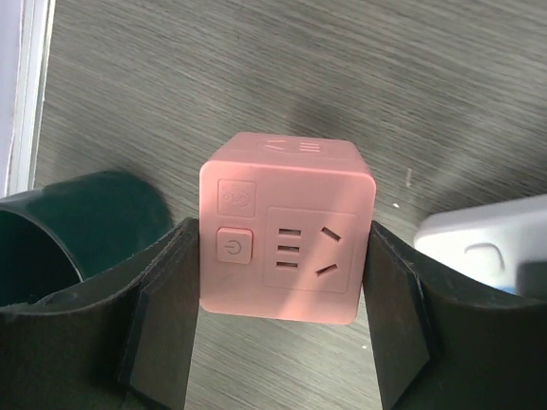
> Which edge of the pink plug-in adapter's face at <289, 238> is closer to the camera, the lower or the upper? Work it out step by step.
Normal (right, down, forward): [-0.05, 0.28, -0.96]
Result: the upper edge
